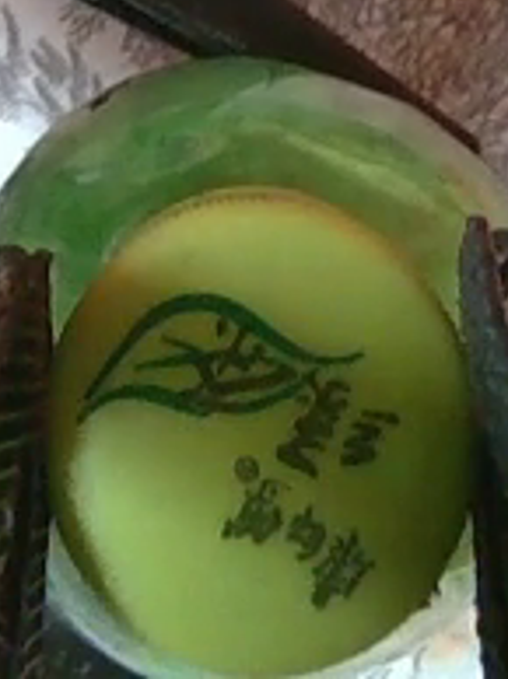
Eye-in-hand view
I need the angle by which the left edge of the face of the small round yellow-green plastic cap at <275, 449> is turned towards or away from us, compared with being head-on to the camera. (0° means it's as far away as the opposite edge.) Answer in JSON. {"direction": "towards", "degrees": 5}
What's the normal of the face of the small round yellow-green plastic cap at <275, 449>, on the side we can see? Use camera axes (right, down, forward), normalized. (0.08, 0.04, -1.00)
